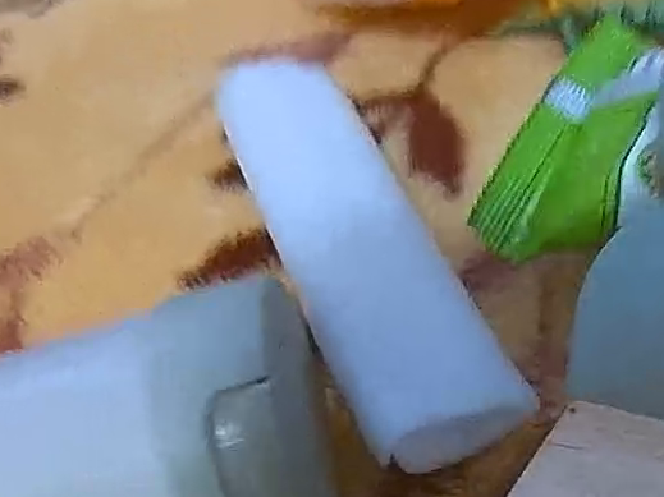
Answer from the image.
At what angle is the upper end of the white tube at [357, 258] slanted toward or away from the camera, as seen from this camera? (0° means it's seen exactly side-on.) Away by 44 deg
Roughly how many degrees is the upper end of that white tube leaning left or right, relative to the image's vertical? Left by 27 deg
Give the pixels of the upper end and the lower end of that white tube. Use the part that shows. [259, 53] and [467, 459]
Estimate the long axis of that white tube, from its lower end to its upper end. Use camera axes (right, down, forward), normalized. x=-0.34, y=-0.67, z=0.66
